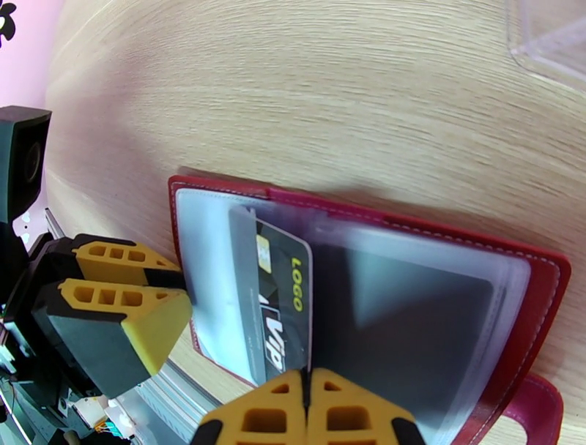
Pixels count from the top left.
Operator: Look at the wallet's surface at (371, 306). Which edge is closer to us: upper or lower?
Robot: upper
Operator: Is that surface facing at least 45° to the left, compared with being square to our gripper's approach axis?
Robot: nope
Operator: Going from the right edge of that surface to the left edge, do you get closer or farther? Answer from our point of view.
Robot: farther
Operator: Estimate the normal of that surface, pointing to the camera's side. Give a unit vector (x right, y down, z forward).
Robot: x=-0.57, y=0.22, z=-0.79
